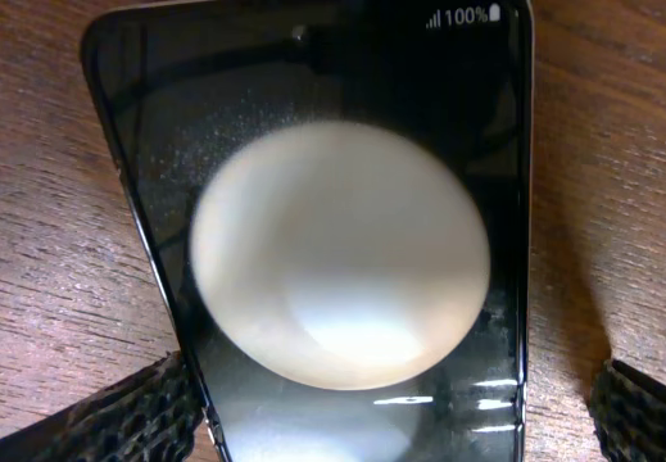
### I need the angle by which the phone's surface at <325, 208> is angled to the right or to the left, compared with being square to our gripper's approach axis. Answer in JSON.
{"direction": "none", "degrees": 0}

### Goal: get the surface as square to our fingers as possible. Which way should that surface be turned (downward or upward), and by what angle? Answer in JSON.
{"turn": "down", "degrees": 7}

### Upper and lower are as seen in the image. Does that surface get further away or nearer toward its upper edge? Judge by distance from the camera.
Nearer.

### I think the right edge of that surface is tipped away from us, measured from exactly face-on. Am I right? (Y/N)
N

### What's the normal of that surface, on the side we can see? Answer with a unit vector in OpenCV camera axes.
(-0.17, 0.32, -0.93)

